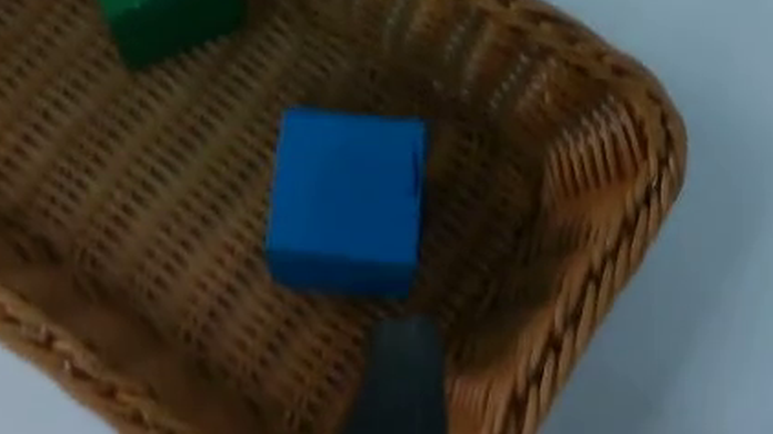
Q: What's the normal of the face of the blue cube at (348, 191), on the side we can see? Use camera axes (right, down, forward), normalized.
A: [0.05, -0.29, -0.96]
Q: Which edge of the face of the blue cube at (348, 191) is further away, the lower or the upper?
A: Upper.
